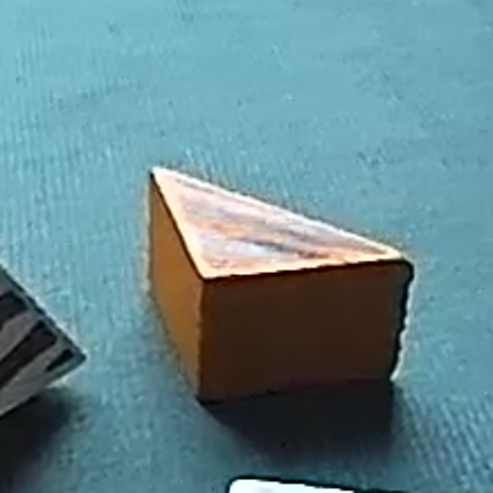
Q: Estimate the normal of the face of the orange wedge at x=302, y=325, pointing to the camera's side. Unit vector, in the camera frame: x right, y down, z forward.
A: [0.25, 0.52, -0.82]
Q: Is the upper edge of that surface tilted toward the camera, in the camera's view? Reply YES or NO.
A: YES
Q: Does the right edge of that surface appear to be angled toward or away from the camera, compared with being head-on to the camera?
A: away
